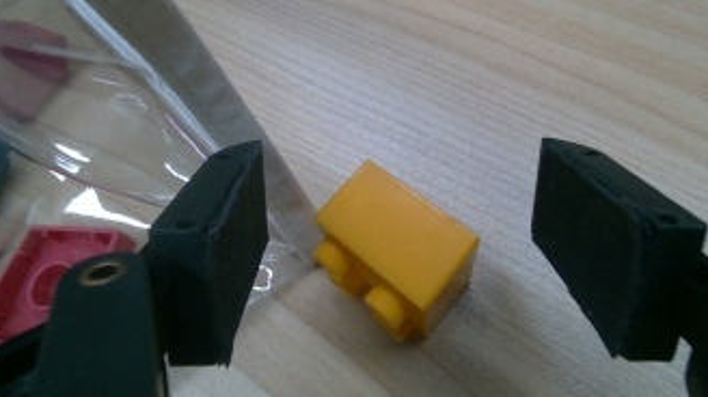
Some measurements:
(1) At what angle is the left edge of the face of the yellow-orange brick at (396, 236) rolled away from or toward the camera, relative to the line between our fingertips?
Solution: 6° away from the camera
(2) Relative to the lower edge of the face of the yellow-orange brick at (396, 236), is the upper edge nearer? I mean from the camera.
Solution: No
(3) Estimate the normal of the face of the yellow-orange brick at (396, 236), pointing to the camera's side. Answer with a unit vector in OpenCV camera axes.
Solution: x=-0.10, y=-0.44, z=-0.89
